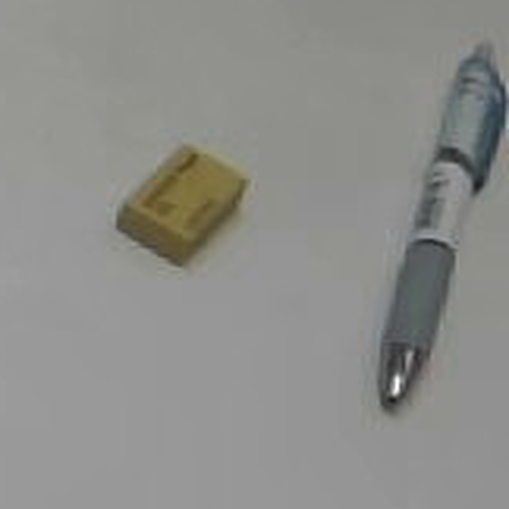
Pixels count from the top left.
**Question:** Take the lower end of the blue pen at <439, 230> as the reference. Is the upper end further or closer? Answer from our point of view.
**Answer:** further

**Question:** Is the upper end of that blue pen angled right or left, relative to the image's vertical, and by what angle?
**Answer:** right by 17°

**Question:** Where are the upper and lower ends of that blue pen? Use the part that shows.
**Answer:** <494, 46> and <386, 409>

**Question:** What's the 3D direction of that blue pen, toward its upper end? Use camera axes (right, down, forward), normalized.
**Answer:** (0.24, -0.68, 0.69)

